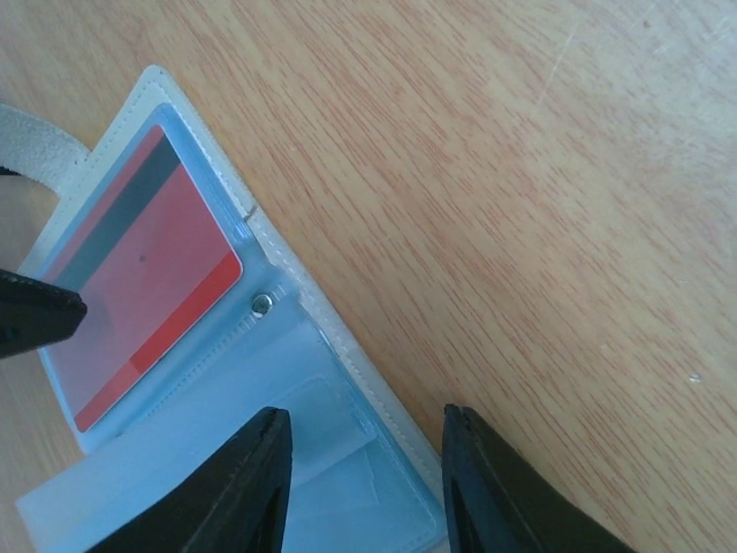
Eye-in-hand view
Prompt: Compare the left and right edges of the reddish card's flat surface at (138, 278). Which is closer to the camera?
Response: Right

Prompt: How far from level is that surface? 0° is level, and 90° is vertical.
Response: 4°

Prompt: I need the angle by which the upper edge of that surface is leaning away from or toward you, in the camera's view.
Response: Away by 4°

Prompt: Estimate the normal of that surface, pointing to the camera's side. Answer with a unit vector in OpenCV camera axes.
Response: x=-0.44, y=-0.05, z=-0.90

